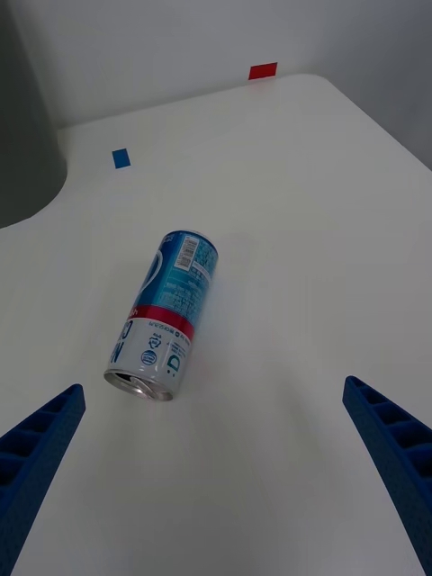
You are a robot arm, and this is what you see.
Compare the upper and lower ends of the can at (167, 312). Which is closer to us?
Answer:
lower
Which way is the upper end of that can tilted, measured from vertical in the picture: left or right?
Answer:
right
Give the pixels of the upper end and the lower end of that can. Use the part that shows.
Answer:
(197, 232) and (136, 395)
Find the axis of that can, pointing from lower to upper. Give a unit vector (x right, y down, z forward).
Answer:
[0.25, -0.81, 0.53]
